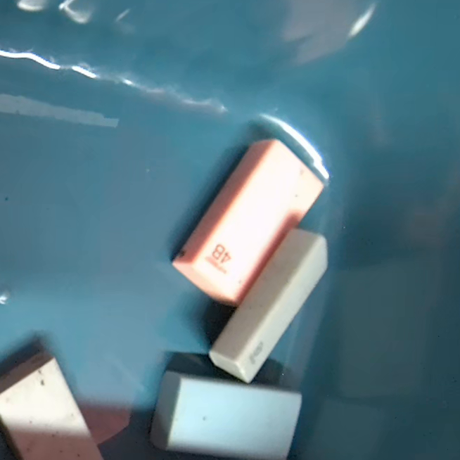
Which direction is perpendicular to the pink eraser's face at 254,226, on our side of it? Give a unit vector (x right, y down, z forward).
(0.68, 0.03, -0.73)
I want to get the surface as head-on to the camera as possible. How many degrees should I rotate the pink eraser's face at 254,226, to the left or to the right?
turn it left by 45°
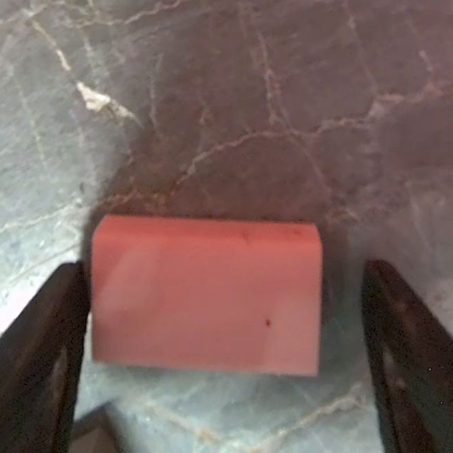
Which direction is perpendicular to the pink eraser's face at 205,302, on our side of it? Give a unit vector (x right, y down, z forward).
(-0.03, 0.39, -0.92)
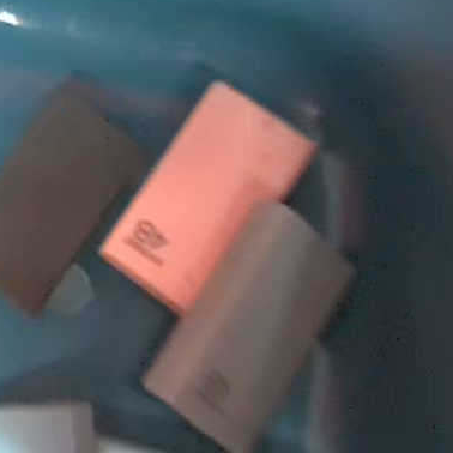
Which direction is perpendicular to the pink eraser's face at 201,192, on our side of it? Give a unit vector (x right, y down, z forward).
(0.25, -0.16, -0.95)
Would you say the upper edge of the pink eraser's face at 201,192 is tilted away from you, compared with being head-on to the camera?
yep
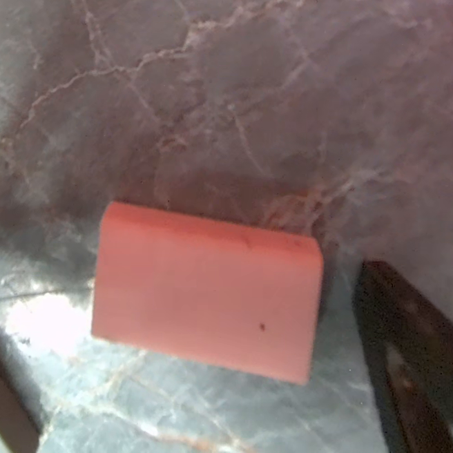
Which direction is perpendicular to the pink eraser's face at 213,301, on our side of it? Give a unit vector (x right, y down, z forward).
(-0.01, 0.41, -0.91)
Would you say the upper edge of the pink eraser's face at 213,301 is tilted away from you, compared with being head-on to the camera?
nope
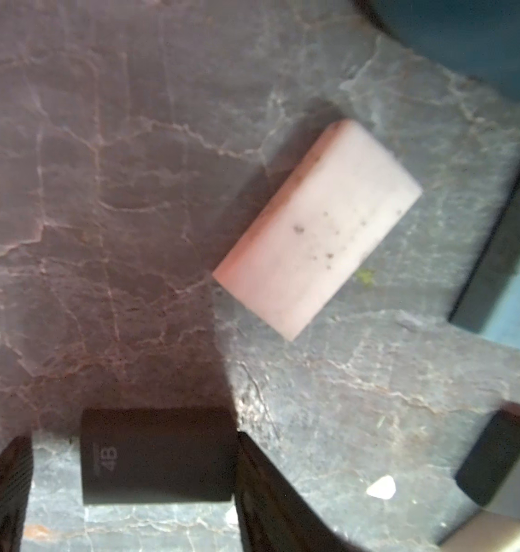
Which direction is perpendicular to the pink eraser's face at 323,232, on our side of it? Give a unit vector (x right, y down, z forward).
(0.37, 0.25, -0.89)
